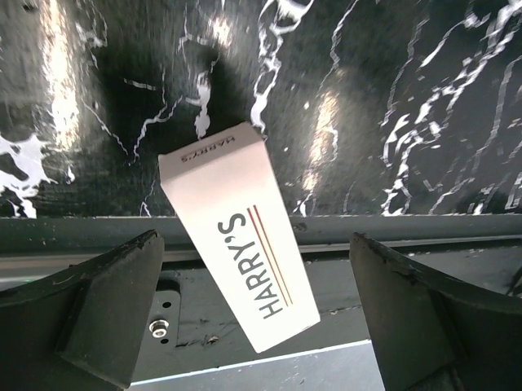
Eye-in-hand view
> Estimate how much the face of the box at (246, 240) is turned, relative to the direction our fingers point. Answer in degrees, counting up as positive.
20
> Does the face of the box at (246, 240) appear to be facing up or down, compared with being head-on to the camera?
Down
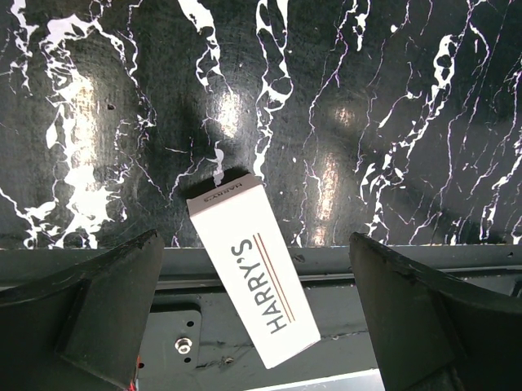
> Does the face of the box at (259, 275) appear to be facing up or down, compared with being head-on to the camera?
Down
